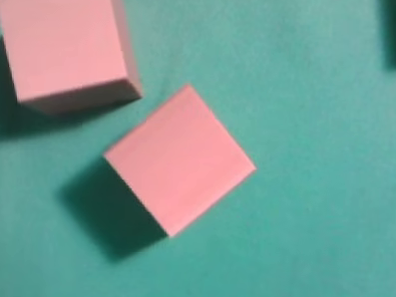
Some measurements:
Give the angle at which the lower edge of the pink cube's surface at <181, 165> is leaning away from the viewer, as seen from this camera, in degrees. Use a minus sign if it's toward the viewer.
-3

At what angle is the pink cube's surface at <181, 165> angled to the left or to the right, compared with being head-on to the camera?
4 degrees left

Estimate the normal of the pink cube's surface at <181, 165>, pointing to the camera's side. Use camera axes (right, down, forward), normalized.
(-0.03, -0.09, -1.00)

